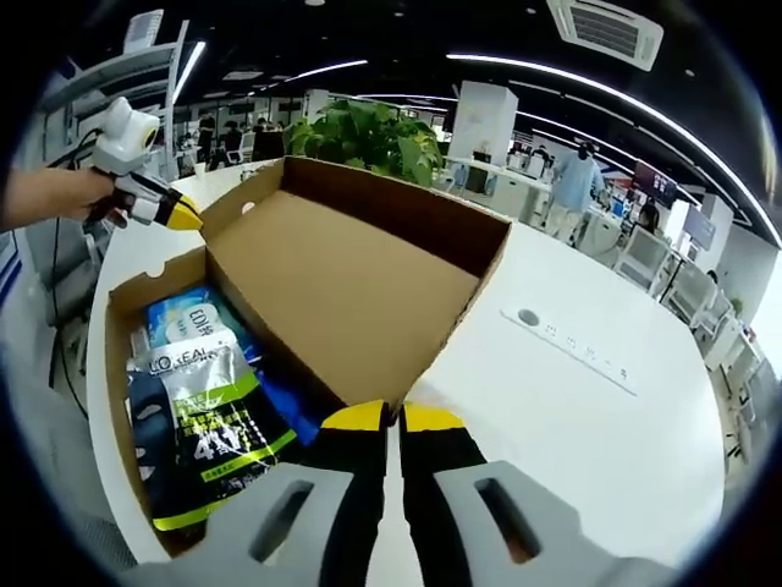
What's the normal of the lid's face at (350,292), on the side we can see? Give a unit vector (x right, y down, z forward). (-0.09, -0.59, -0.80)
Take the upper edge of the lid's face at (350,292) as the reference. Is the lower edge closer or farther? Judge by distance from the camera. Closer.
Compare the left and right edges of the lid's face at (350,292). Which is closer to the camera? The right edge.
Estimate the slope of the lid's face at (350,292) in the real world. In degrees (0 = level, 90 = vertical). 21 degrees.
